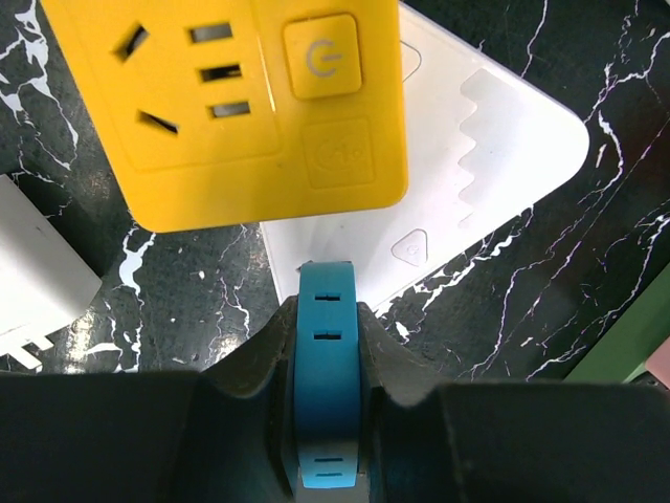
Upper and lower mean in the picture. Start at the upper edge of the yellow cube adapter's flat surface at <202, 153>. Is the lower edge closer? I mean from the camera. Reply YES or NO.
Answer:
NO
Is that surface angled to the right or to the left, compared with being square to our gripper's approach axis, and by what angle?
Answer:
to the left by 1°
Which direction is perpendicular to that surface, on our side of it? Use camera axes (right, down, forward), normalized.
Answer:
(-0.02, 0.50, -0.87)
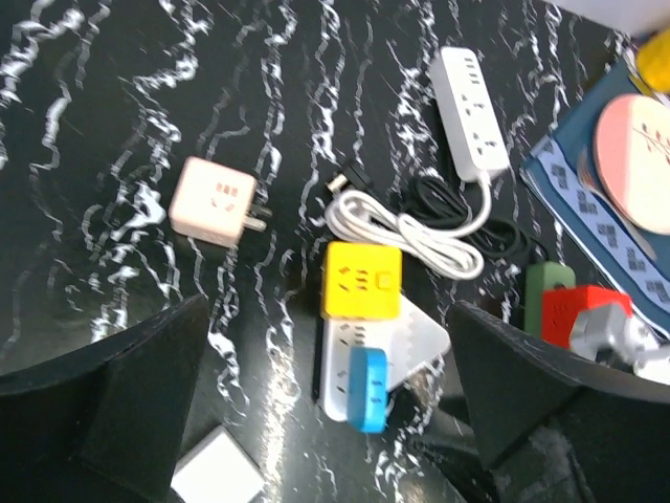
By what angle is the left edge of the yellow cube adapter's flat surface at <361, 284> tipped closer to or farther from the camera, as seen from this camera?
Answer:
closer to the camera by 11°
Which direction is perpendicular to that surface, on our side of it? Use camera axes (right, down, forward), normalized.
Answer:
(0.13, -0.20, -0.97)
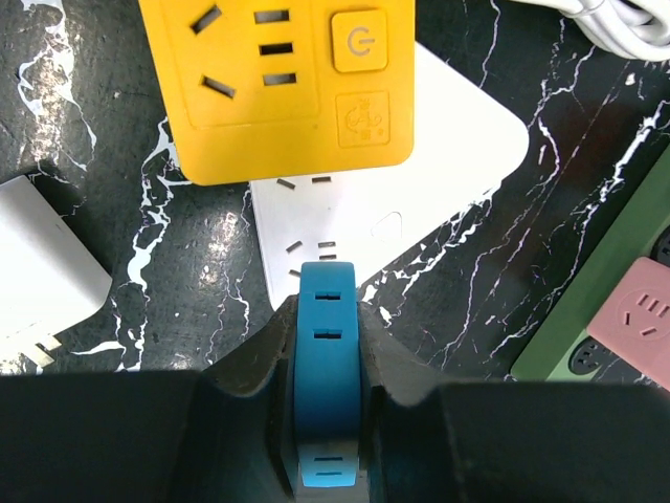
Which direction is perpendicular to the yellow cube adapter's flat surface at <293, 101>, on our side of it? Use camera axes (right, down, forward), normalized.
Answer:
(0.19, 0.46, -0.87)
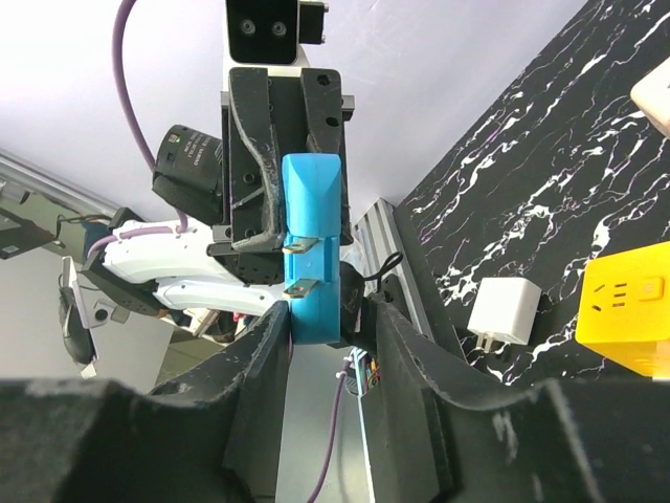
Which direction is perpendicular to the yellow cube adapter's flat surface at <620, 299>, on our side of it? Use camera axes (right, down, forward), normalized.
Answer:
(-0.90, -0.39, -0.19)
